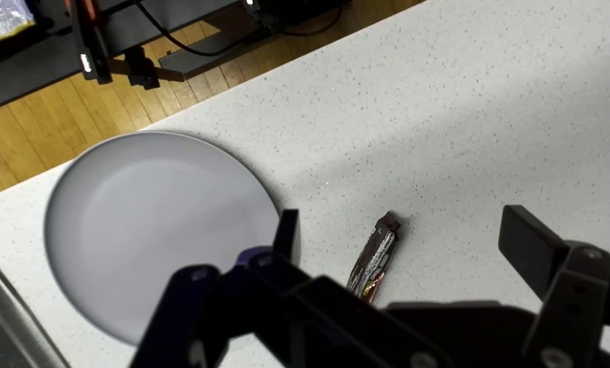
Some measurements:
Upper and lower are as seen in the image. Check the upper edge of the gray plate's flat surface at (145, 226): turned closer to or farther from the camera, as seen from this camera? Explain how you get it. Normal (right, down, forward): x=-0.05, y=0.25, z=-0.97
Result: Closer
